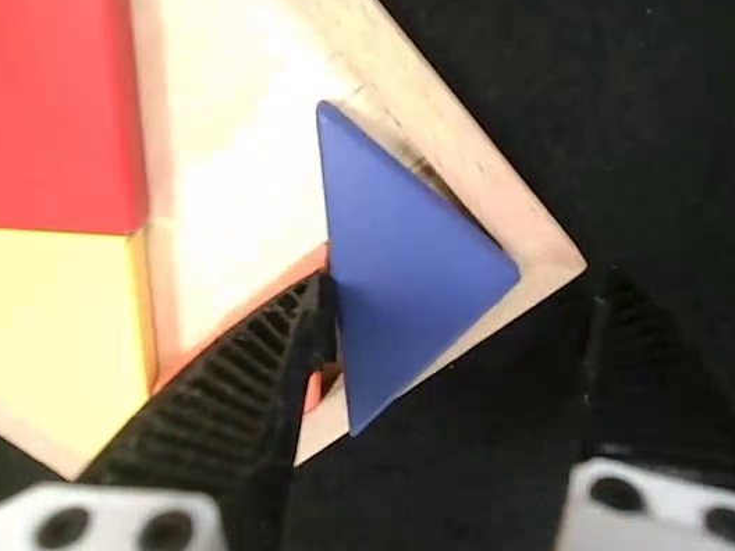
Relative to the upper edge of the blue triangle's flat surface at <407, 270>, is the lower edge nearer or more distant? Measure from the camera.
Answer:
more distant
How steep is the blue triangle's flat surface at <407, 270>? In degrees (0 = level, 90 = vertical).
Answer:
7 degrees
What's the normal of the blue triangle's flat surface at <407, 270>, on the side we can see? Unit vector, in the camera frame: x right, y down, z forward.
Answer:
(-0.02, 0.39, -0.92)
